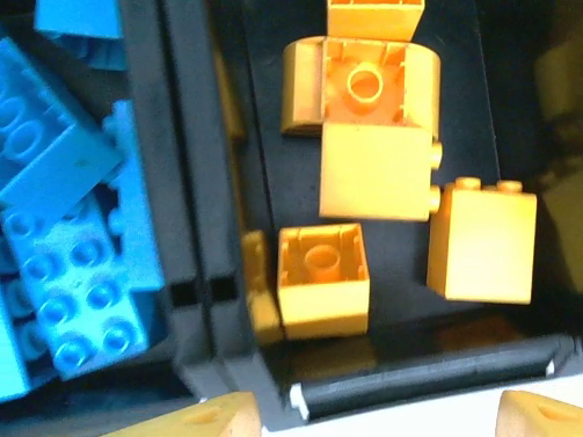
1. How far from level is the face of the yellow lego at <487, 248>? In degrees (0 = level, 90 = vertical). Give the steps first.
Normal (right, down, forward): x=-0.10, y=-0.04, z=-0.99
Up: x=-0.07, y=-0.01, z=-1.00
Result: 3°
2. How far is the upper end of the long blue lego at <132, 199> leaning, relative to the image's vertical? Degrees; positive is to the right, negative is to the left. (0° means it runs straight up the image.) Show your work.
Ends: upper <120, 101>; lower <143, 292>
Result: -7
